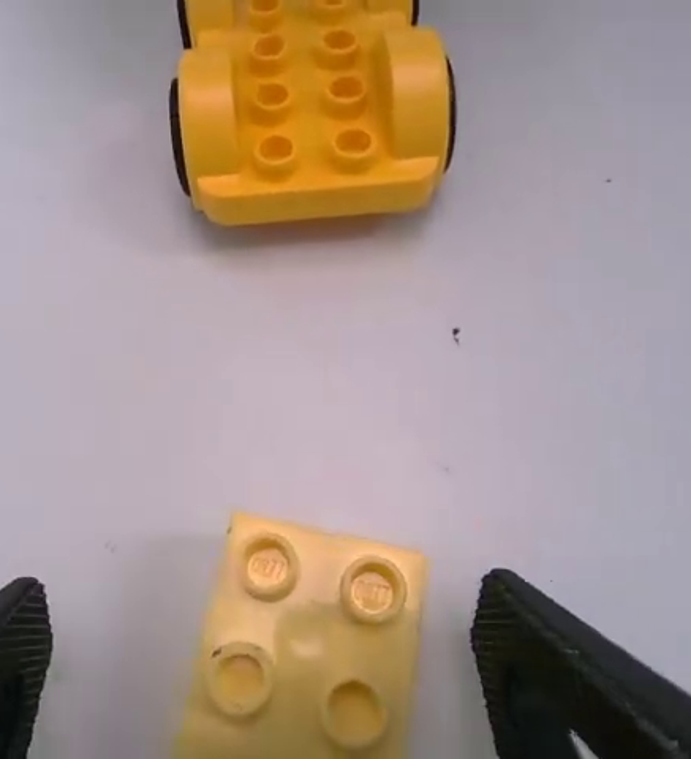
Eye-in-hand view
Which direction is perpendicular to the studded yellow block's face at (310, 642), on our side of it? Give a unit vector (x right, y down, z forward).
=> (0.04, -0.42, -0.90)
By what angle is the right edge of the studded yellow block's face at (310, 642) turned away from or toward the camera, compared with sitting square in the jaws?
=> toward the camera by 4°
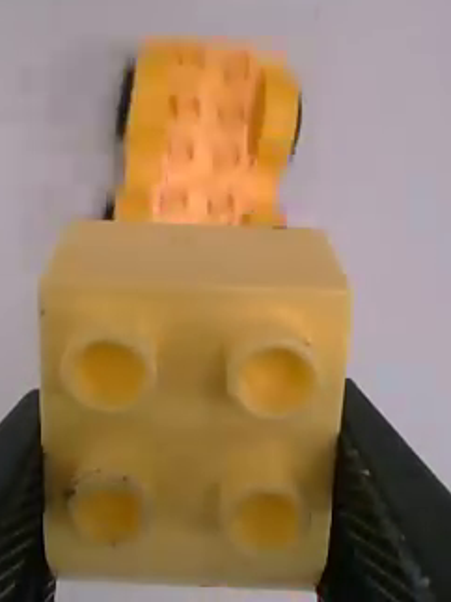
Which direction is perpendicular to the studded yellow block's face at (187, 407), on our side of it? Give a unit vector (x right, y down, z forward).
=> (0.05, 0.31, -0.95)
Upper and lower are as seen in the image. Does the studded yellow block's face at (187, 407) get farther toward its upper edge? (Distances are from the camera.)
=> no
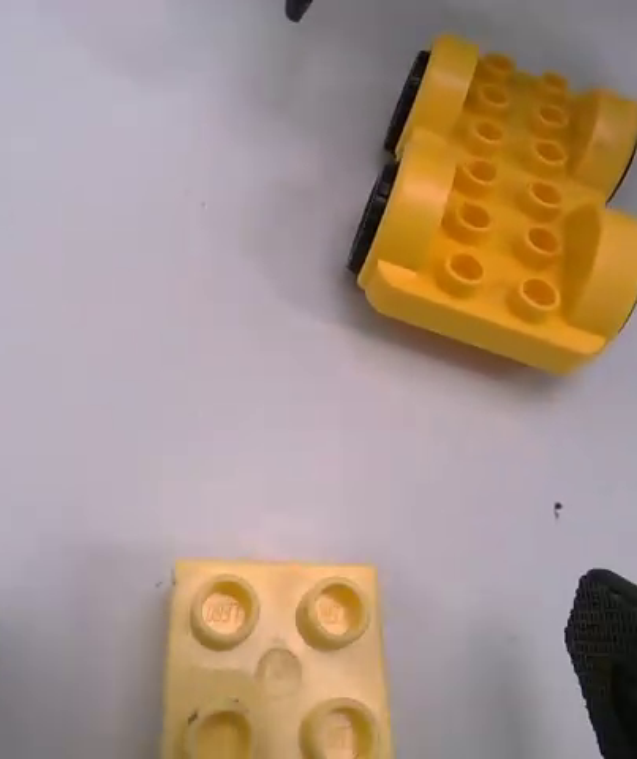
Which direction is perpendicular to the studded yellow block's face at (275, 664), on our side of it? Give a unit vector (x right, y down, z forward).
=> (0.23, -0.49, -0.84)
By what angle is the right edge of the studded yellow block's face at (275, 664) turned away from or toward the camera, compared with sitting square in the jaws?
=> away from the camera by 10°
